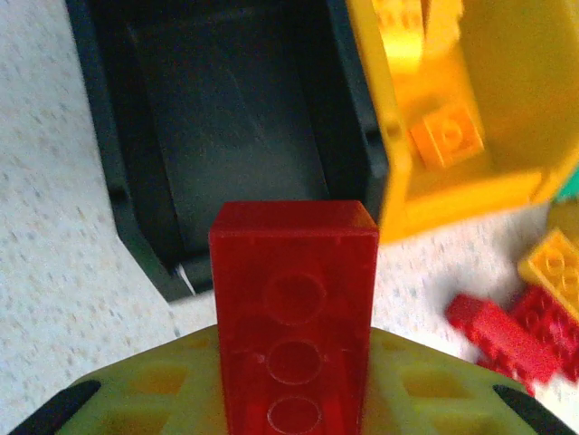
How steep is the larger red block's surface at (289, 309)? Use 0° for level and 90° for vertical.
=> 20 degrees
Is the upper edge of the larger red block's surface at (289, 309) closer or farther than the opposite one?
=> closer
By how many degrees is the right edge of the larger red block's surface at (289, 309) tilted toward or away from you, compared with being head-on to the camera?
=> 2 degrees away from me
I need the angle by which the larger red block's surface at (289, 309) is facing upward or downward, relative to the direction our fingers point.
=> 10 degrees upward
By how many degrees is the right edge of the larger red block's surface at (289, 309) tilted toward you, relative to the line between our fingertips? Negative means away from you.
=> -3
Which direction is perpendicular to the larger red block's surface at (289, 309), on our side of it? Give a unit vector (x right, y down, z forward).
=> (0.03, 0.29, -0.96)
